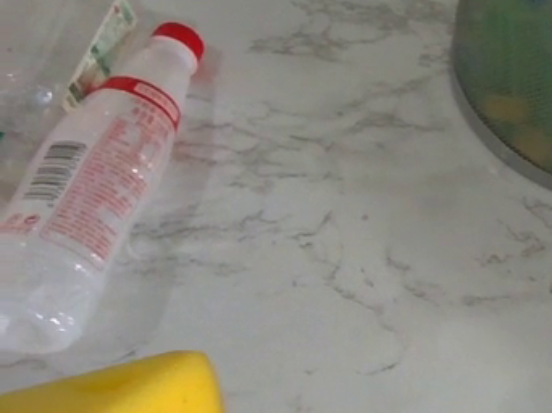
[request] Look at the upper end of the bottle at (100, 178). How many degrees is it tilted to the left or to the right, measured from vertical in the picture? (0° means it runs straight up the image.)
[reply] Right by 27 degrees
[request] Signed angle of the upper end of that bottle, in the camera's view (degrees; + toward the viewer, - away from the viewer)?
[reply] -36
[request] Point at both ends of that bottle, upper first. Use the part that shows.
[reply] (180, 23) and (10, 352)
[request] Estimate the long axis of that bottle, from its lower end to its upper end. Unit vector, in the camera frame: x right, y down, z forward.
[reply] (0.20, -0.78, 0.59)
